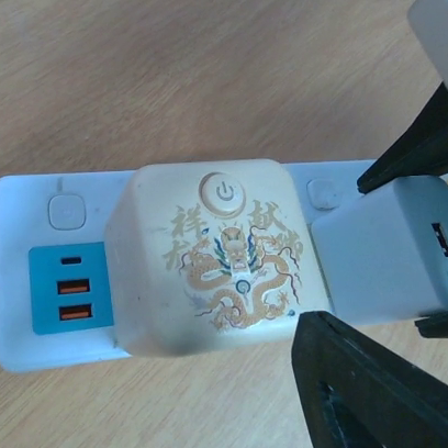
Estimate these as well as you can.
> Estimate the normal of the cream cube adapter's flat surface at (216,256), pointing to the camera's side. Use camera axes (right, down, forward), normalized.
(0.39, -0.28, -0.88)
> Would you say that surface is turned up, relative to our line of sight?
Yes.
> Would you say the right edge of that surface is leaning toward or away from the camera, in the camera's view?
Away.
